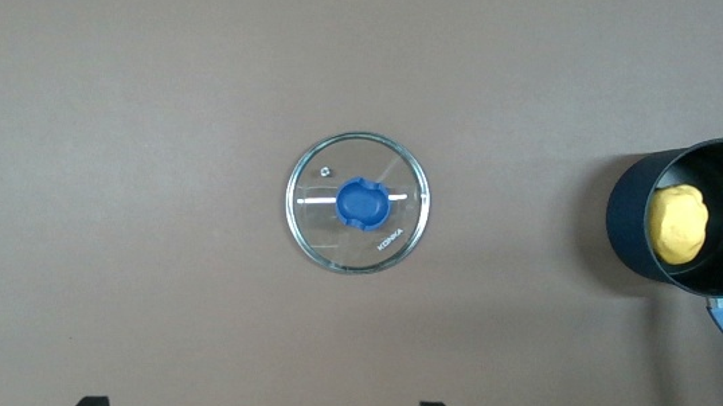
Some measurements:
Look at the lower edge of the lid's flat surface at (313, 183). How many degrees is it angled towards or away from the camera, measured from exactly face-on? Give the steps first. Normal (right, down, forward): (0.11, 0.00, -0.99)
Result: 2° towards.
